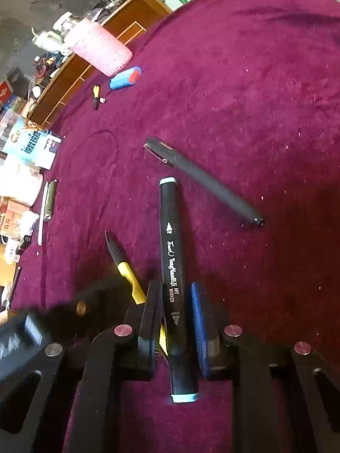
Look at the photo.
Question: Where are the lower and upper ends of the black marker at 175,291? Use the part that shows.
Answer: 183,403 and 166,177

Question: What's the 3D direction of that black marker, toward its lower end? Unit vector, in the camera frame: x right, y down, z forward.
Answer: (0.06, 0.86, -0.51)

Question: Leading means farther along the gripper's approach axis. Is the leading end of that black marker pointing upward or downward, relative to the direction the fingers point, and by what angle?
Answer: up by 45°

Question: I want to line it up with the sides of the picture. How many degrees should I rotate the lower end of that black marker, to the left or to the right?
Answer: turn it left by 4°

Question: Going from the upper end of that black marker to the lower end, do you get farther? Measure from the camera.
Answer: no

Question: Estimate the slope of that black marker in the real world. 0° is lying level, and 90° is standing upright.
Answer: 4°

